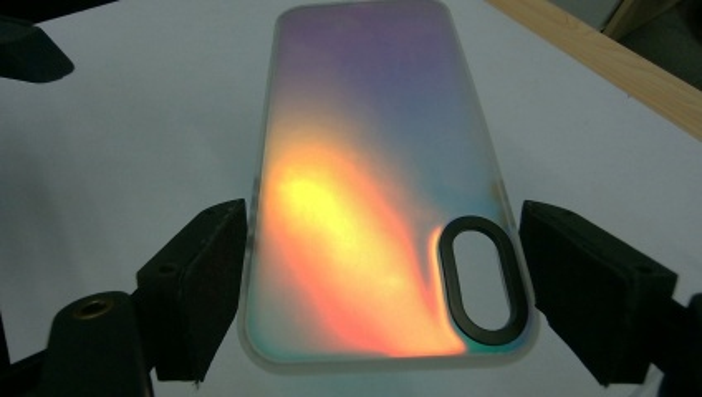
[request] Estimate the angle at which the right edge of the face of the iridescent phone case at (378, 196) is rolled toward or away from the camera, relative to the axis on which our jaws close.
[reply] 3 degrees toward
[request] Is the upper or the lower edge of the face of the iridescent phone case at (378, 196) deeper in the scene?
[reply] upper
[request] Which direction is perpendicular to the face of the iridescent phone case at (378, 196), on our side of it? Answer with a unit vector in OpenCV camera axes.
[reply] (-0.04, -0.48, -0.87)
